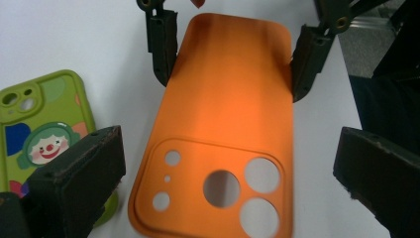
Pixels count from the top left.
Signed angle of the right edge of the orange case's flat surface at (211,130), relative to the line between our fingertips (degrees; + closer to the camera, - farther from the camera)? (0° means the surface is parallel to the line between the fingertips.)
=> -2
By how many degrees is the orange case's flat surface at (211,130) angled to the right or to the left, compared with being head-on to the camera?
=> Right by 2 degrees
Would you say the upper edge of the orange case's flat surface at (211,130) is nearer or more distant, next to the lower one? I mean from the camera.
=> More distant
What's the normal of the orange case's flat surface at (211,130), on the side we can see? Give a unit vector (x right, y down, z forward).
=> x=0.03, y=-0.49, z=-0.87
